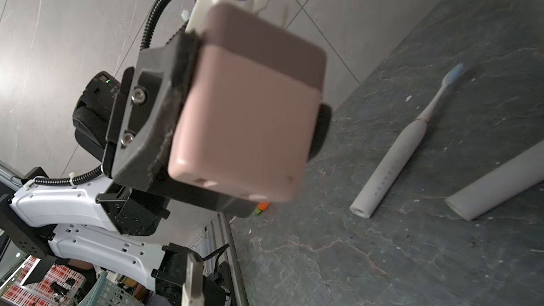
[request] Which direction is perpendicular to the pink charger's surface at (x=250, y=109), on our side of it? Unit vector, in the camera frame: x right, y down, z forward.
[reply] (0.49, -0.09, -0.87)
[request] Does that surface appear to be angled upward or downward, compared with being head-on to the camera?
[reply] up
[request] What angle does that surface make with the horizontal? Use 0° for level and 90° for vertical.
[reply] 86°
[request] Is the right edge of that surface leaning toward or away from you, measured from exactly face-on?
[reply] away
